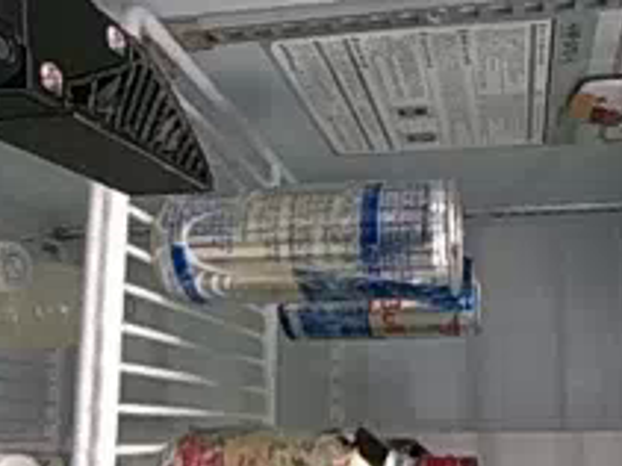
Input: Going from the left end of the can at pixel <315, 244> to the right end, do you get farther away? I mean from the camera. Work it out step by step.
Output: Ends: right <462, 237>; left <156, 253>
Axis, left to right (right, down, forward): x=0.96, y=-0.07, z=-0.28
Result: no
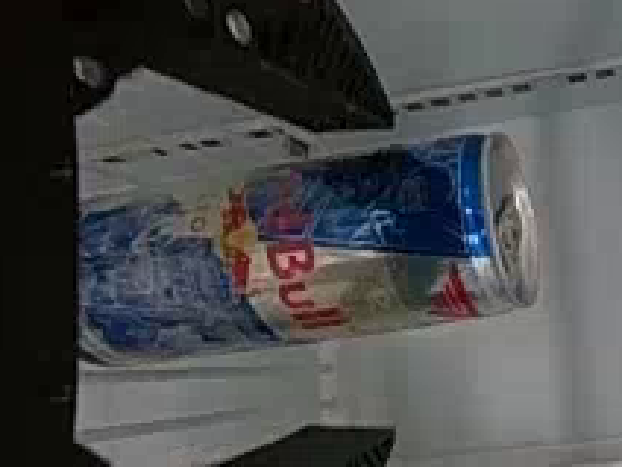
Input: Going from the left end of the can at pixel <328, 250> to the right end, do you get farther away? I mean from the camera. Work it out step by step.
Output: Ends: right <533, 212>; left <64, 297>
Axis, left to right (right, down, forward): x=0.85, y=-0.18, z=-0.49
Result: no
